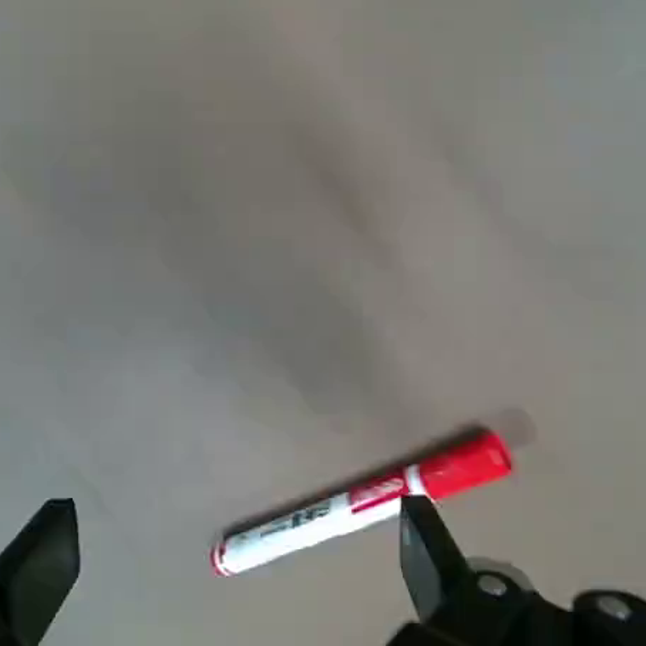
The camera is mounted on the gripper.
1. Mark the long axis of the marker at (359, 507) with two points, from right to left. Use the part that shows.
(507, 448) and (212, 564)
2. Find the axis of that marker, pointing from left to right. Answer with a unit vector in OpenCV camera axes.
x=0.80, y=-0.47, z=-0.38
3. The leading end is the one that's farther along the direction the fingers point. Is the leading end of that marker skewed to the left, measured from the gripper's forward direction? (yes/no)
yes
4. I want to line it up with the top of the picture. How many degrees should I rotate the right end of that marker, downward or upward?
turn it down by 22°
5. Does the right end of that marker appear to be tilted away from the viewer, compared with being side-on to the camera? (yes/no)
no
